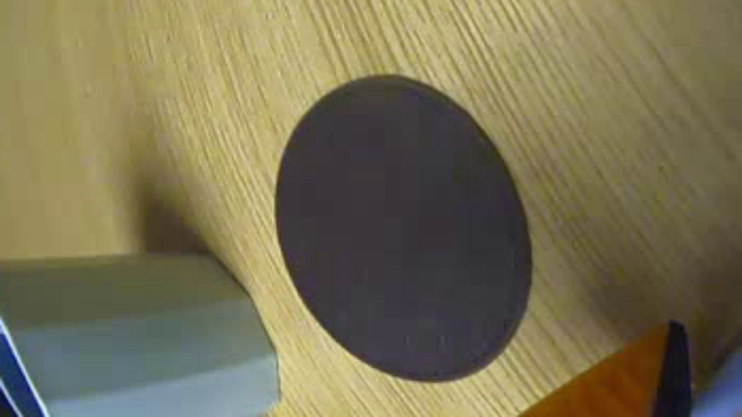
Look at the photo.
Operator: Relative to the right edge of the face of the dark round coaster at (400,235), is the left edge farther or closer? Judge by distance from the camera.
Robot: Farther.
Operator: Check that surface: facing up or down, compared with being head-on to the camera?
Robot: Down.
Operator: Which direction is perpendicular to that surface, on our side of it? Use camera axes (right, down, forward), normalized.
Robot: [-0.66, 0.15, -0.73]
